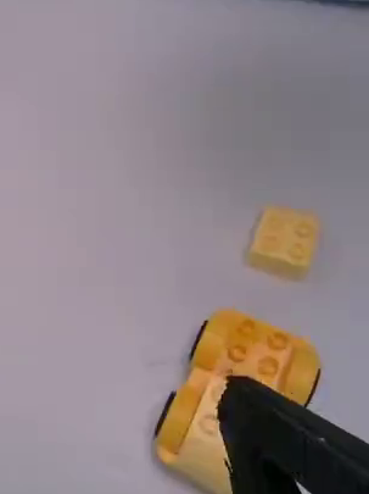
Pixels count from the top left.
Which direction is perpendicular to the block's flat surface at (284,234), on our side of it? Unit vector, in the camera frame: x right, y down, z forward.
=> (-0.01, -0.51, -0.86)
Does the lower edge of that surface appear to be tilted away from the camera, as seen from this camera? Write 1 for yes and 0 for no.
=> 0
